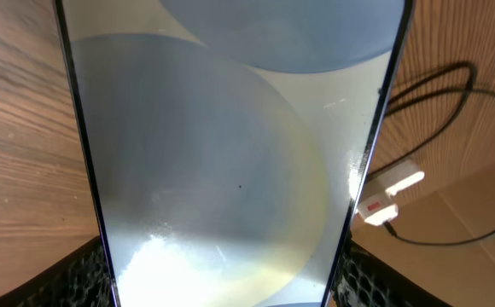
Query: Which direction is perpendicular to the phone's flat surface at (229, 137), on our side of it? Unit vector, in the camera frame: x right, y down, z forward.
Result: (0.06, 0.38, -0.92)
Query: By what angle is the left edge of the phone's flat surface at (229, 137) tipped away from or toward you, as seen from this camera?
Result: 0 degrees
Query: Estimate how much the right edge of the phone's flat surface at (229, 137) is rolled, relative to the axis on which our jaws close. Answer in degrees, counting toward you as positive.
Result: 0
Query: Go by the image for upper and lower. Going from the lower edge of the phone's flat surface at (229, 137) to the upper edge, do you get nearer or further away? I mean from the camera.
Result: nearer
